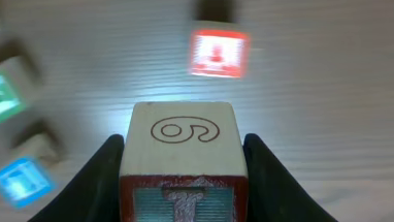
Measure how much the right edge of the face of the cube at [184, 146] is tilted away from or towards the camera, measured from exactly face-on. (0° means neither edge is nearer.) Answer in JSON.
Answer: {"direction": "towards", "degrees": 1}
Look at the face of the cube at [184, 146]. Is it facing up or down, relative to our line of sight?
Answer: up
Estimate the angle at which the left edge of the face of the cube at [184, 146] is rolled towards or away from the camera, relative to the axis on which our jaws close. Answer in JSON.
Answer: {"direction": "away", "degrees": 2}
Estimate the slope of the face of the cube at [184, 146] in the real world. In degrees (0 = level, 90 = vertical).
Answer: 81 deg
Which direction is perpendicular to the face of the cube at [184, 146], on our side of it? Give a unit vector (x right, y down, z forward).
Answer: x=0.00, y=-0.82, z=-0.57
